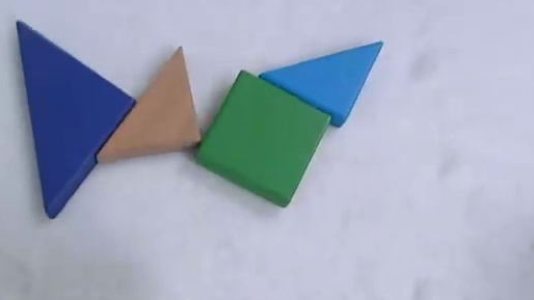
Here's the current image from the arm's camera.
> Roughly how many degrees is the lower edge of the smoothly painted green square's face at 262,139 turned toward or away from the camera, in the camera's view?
toward the camera by 22 degrees
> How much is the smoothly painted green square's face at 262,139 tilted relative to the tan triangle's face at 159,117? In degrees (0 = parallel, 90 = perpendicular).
1 degree
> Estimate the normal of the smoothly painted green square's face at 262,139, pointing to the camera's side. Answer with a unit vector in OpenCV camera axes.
(0.15, -0.35, -0.92)
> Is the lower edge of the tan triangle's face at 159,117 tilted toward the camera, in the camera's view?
yes
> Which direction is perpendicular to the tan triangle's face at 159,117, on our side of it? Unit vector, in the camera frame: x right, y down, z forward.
(0.16, -0.36, -0.92)
